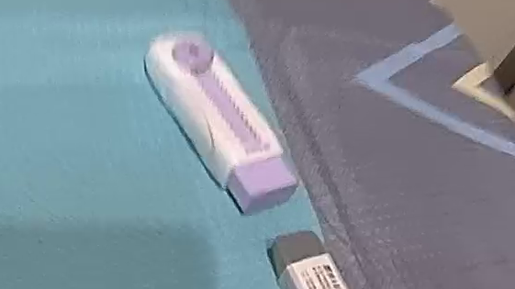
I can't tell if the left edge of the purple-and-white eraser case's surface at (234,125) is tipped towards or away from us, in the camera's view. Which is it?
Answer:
towards
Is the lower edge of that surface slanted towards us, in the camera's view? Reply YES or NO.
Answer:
YES
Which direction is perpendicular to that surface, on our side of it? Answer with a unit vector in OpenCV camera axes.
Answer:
x=0.34, y=-0.63, z=-0.70
